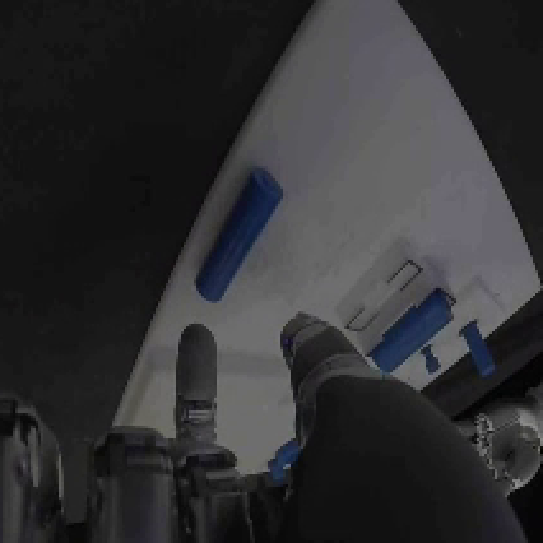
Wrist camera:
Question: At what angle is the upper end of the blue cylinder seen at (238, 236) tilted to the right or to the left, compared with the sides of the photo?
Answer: 28 deg right

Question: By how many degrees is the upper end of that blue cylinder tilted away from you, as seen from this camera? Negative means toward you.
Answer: -28

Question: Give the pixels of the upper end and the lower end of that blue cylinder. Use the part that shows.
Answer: (271, 176) and (206, 296)

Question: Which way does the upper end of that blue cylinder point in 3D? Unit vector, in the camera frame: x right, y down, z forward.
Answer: (0.55, -0.69, -0.47)

